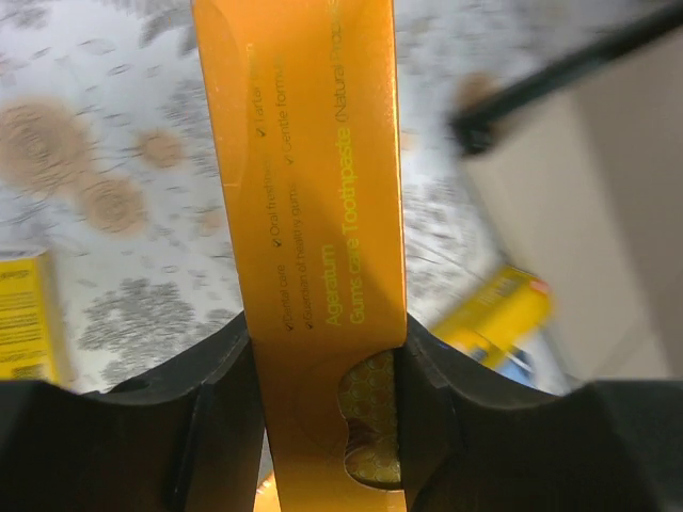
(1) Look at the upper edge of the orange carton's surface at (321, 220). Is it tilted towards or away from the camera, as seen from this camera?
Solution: towards the camera
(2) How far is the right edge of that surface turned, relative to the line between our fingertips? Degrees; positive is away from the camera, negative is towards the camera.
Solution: 0
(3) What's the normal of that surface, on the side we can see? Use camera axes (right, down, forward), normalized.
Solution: x=0.01, y=0.30, z=-0.95
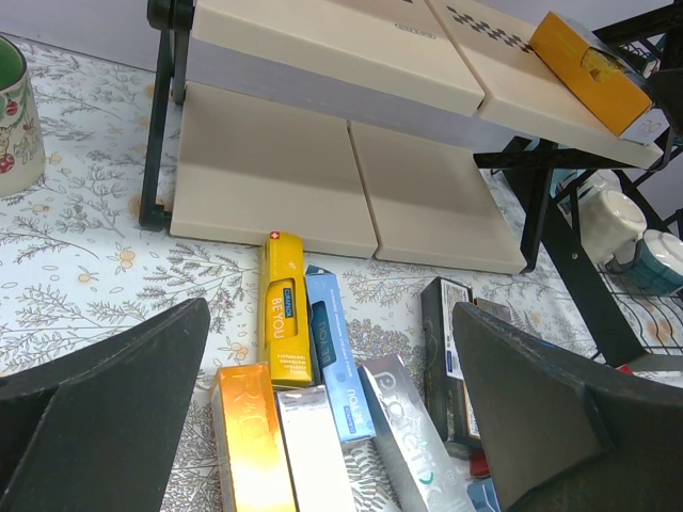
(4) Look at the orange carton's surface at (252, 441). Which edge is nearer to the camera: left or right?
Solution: the left edge
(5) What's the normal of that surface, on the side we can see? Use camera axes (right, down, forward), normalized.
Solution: x=0.37, y=-0.57, z=-0.73
